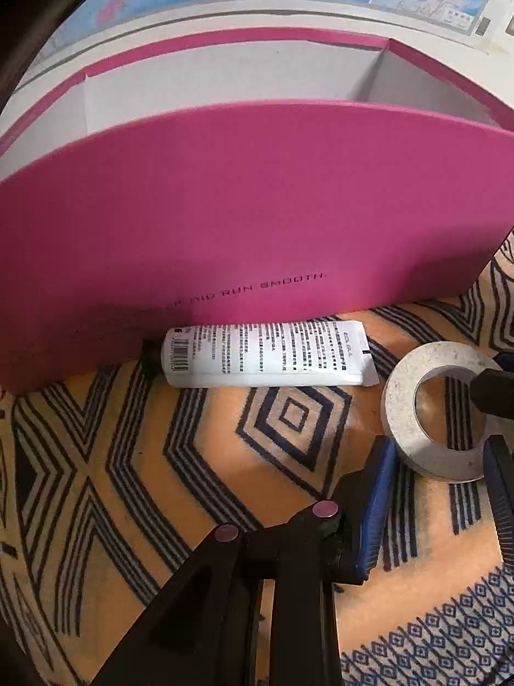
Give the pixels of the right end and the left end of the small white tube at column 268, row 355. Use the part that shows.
column 377, row 351 and column 161, row 360

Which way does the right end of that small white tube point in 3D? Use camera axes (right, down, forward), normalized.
[1.00, -0.03, 0.08]

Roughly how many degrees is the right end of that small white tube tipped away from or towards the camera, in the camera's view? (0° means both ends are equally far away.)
Away from the camera by 7°

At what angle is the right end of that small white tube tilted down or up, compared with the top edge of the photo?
Up by 2°

